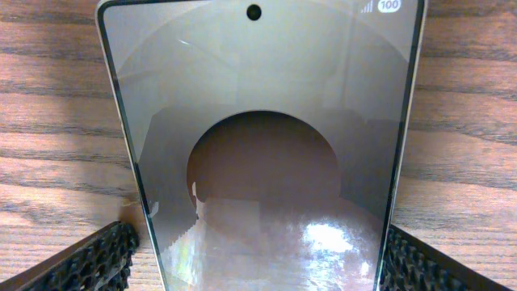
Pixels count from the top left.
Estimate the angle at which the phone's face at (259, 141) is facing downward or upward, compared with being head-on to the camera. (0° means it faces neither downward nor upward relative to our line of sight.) 20° downward.
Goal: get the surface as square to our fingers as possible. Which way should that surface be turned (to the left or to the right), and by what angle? Turn it 1° to the right.
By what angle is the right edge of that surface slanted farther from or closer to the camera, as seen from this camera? 2° closer to the camera.
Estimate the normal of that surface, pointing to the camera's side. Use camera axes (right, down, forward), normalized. (-0.03, 0.36, -0.93)
